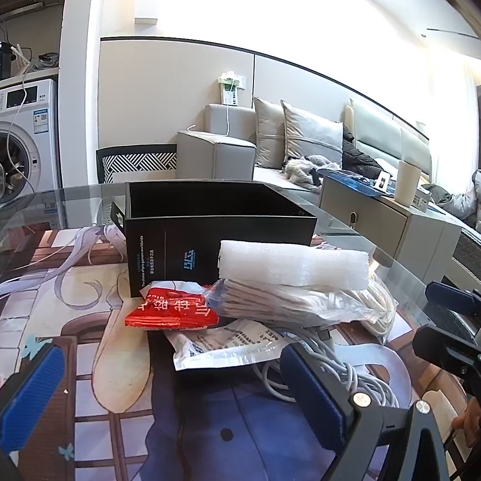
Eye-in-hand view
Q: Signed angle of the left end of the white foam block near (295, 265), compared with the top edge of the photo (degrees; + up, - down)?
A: 6
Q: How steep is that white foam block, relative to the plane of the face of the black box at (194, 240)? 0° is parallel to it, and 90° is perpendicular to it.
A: 21 degrees
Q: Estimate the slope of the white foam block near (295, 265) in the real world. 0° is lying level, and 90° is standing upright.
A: 3 degrees
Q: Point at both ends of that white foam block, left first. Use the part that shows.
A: (219, 259) and (369, 273)
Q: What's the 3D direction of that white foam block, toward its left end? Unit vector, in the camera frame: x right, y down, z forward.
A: x=-0.99, y=-0.08, z=-0.06
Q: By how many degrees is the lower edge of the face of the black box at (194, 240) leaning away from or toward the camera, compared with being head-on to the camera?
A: Away by 25 degrees
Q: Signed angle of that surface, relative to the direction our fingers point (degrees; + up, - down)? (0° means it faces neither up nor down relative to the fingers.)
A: -16
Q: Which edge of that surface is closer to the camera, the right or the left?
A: Left
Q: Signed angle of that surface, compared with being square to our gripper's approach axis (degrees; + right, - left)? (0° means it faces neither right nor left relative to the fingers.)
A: 9
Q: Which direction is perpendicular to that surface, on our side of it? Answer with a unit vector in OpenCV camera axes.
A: x=0.38, y=0.42, z=-0.82
